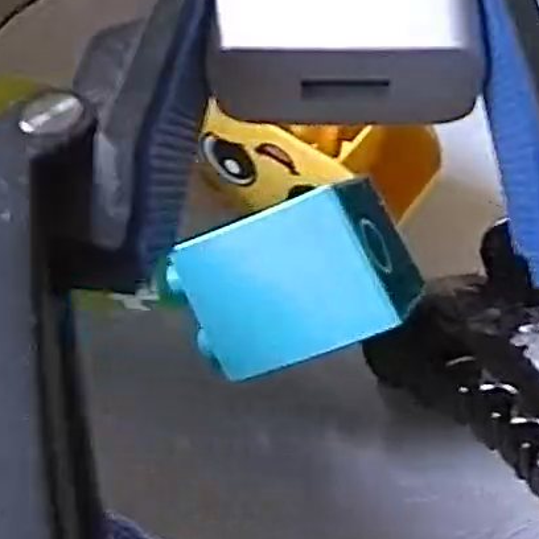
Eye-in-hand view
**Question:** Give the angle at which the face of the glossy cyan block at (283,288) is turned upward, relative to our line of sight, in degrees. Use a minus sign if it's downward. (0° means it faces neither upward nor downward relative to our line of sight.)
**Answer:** -13

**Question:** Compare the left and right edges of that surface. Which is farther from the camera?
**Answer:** the left edge

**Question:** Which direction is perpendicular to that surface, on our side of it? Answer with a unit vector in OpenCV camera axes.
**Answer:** x=-0.35, y=0.19, z=-0.92

